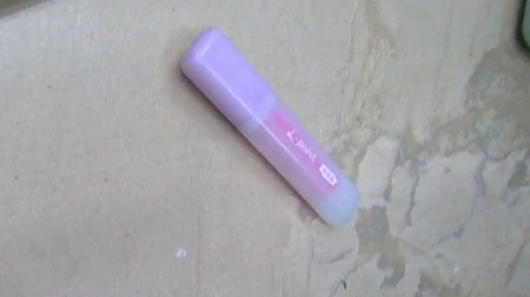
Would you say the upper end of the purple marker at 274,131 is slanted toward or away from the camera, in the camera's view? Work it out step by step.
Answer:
Ends: upper 194,42; lower 352,219
Axis, lower to upper (right, down, forward): x=-0.62, y=-0.67, z=-0.40
Result: toward
